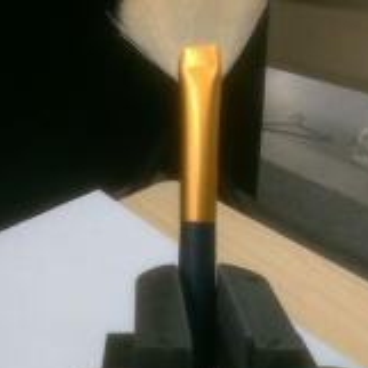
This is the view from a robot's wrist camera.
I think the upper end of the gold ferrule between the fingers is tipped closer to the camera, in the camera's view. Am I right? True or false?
False

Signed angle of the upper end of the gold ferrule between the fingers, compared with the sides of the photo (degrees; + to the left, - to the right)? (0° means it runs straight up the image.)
-1

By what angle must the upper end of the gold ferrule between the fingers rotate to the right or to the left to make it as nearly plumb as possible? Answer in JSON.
{"turn": "left", "degrees": 3}

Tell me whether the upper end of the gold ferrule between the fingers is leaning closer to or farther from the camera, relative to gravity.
Farther

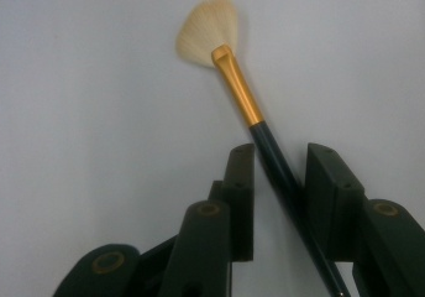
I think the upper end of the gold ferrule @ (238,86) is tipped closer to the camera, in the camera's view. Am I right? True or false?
False

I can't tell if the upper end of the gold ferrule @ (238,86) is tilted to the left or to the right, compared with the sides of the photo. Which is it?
Left

